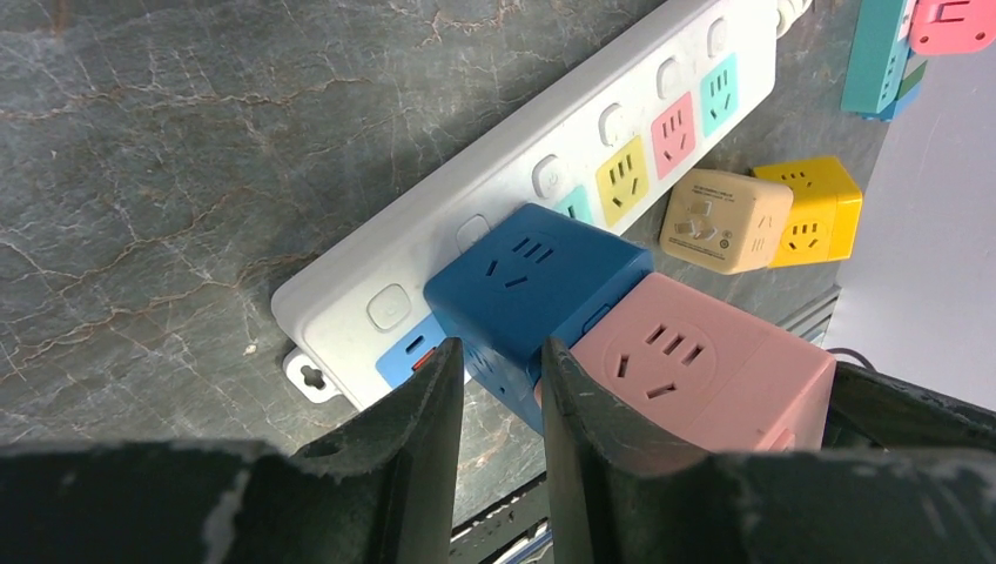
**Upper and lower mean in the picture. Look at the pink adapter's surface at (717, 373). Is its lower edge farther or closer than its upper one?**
Closer.

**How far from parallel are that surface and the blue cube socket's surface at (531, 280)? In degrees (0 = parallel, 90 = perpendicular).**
1 degree.

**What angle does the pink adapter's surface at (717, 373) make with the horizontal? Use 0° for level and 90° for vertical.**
88 degrees.

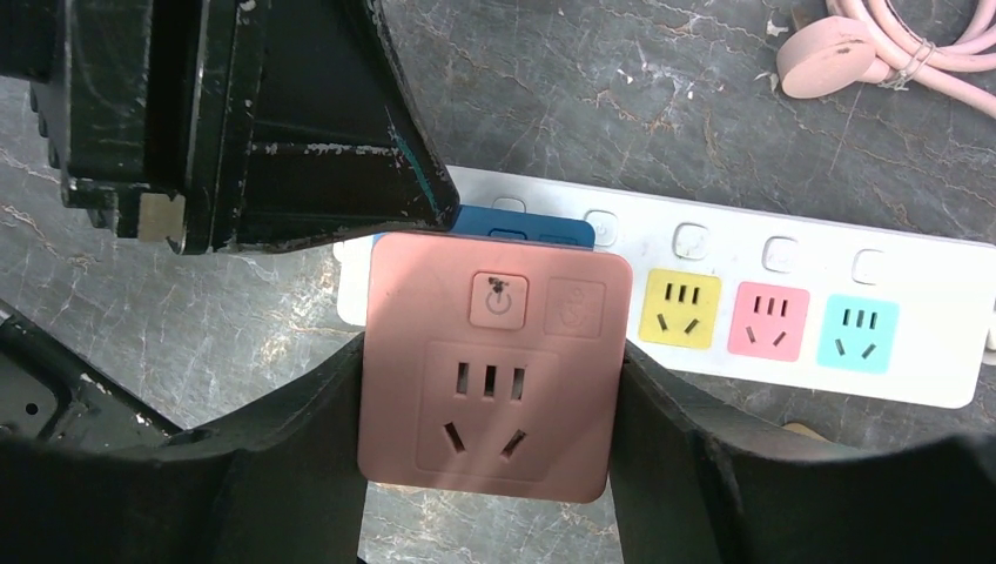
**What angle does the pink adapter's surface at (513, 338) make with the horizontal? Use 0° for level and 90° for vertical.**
5 degrees.

